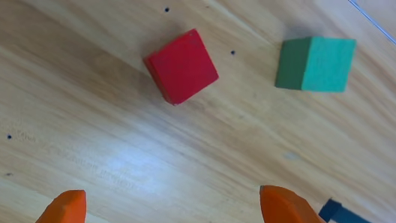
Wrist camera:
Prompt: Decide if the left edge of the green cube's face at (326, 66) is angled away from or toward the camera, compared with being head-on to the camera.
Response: toward the camera

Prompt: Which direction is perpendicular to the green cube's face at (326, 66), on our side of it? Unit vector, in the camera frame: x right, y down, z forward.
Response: (0.29, 0.12, -0.95)

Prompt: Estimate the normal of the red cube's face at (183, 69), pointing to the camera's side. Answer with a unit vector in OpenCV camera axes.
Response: (0.28, 0.14, -0.95)

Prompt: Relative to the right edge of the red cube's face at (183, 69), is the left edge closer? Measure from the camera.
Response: yes

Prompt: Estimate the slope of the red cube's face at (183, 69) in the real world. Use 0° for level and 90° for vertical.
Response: 1°

